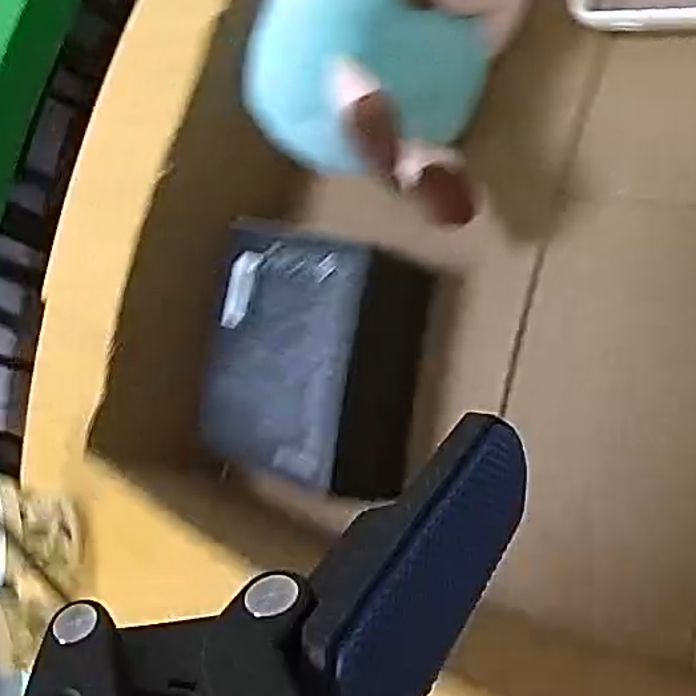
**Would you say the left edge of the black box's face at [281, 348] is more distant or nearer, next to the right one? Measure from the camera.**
more distant

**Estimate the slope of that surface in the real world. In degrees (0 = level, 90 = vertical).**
1°

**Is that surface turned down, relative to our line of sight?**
nope

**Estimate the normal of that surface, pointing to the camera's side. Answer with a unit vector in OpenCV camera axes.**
[-0.69, -0.16, -0.70]

